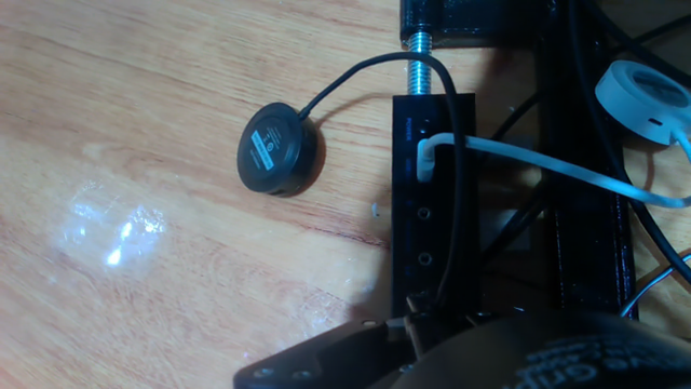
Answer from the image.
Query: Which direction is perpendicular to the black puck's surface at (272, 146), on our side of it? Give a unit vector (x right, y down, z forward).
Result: (-0.57, -0.26, -0.78)
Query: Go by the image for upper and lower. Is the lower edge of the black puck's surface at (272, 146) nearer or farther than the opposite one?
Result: Nearer
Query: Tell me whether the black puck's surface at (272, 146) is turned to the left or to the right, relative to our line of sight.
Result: To the left
